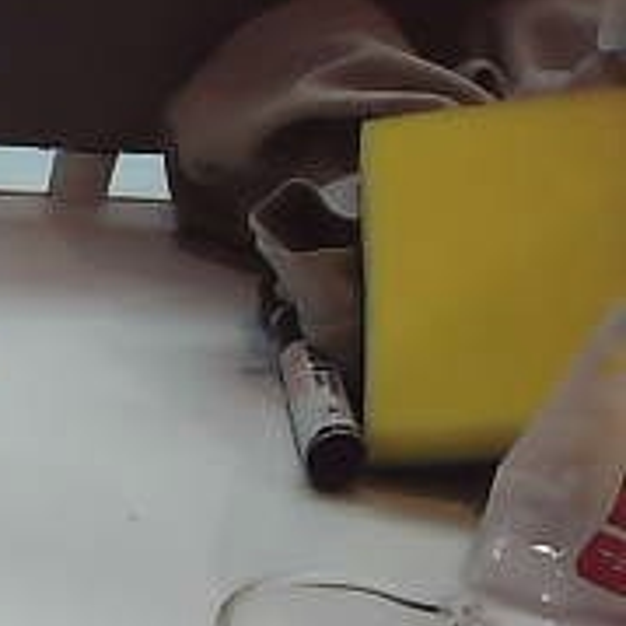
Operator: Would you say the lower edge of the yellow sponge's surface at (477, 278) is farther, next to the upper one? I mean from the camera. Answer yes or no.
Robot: No.
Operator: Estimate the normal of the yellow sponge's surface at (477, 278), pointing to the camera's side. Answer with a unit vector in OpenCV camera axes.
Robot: x=0.06, y=-0.49, z=-0.87
